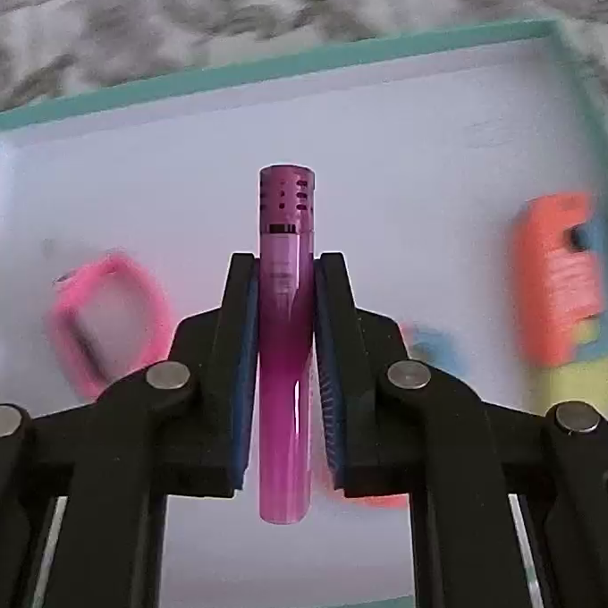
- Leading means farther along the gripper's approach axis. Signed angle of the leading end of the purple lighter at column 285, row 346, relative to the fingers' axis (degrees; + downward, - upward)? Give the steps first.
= Ends: upper column 288, row 166; lower column 282, row 523
Axis, lower to upper (right, down, forward): x=0.01, y=-0.99, z=-0.16
Fingers: x=-0.04, y=-0.55, z=0.83
Result: -66
